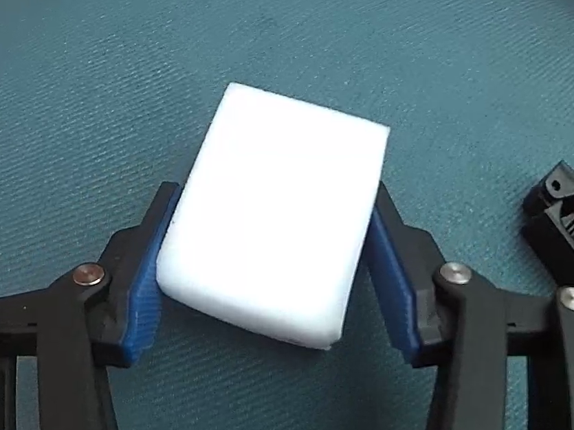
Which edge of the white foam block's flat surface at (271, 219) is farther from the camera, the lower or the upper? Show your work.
Normal (right, down, forward): [0.07, -0.29, -0.95]
Result: Upper
